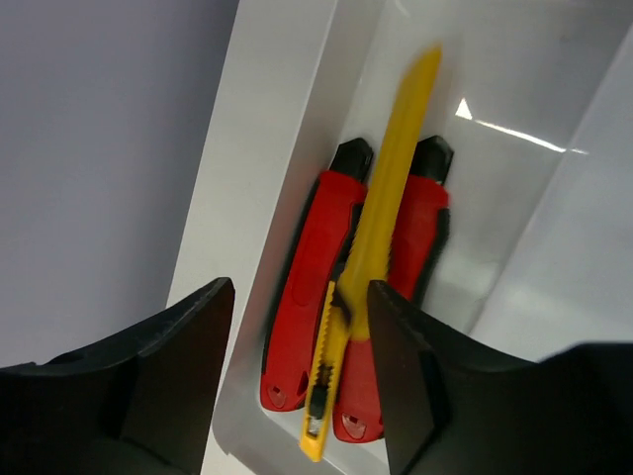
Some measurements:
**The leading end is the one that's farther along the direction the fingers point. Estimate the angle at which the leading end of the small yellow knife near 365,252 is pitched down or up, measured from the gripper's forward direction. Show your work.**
Ends: upper 430,45; lower 300,455
Axis, lower to upper (right, down, forward): [0.27, -0.94, -0.22]
Fingers: [0.00, -0.76, 0.65]
Result: 53° up

